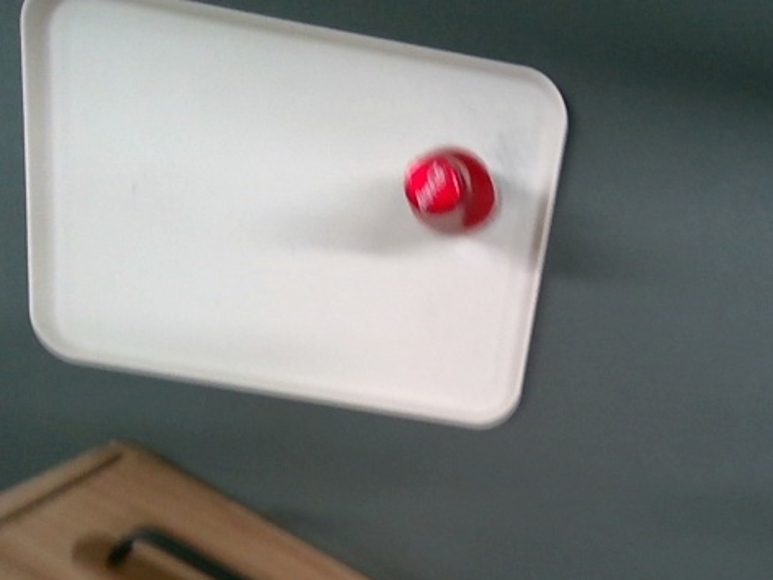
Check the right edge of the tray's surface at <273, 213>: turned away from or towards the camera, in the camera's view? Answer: Towards
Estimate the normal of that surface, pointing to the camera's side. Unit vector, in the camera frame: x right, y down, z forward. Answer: (-0.19, 0.10, -0.98)
